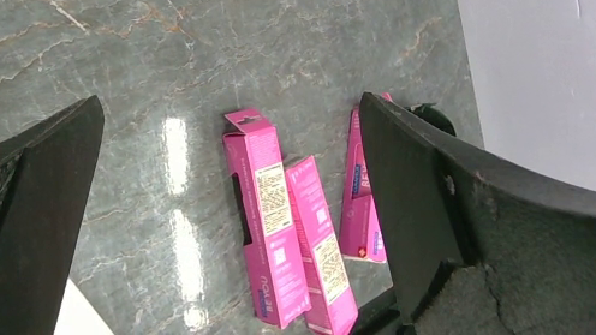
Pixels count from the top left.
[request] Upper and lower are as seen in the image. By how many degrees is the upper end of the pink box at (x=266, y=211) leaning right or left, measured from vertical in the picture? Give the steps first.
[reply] Ends: upper (x=248, y=109); lower (x=286, y=327)
Result: Left by 10 deg
